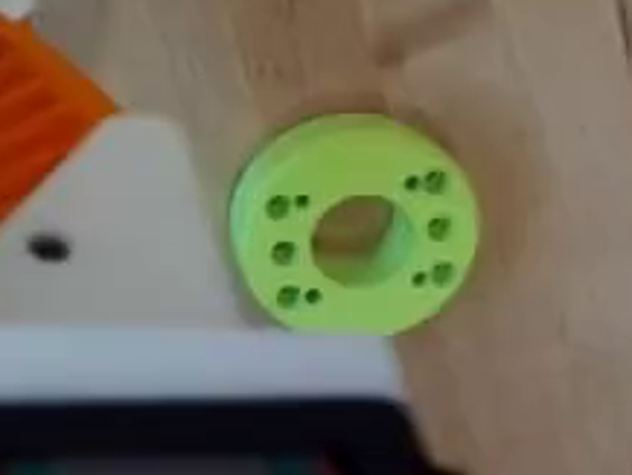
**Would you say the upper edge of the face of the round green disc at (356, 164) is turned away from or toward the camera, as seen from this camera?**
toward the camera

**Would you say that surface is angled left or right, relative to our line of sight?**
right

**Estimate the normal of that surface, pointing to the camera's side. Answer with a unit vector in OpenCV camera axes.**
[0.30, 0.47, -0.83]

